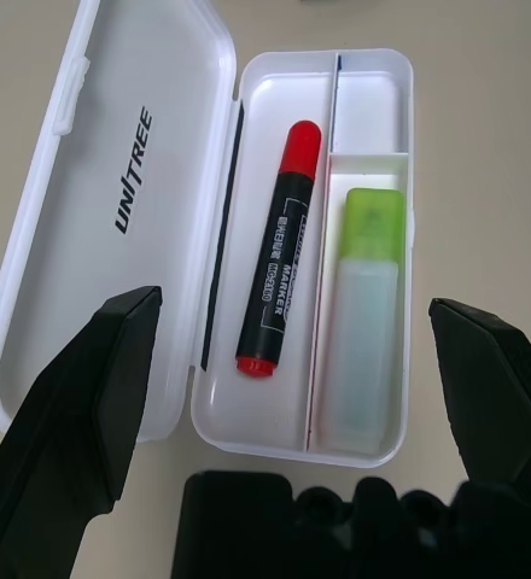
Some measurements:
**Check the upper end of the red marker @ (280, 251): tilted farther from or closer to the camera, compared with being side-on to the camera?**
farther

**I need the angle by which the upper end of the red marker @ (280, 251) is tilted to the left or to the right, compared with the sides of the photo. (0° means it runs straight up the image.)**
right by 11°

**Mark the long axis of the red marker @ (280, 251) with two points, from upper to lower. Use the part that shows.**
(306, 120) and (255, 377)

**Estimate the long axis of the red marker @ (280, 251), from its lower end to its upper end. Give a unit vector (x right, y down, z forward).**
[0.19, -0.93, 0.30]

